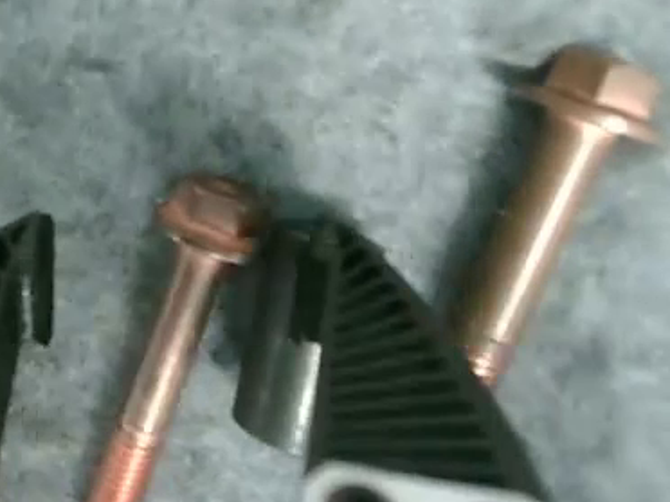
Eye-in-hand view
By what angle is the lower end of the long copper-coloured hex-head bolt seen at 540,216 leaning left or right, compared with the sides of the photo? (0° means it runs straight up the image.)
25 deg left
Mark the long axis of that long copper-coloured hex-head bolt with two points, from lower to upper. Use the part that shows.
467,373 and 615,56
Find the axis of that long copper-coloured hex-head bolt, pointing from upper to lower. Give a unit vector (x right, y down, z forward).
[-0.39, 0.89, 0.24]
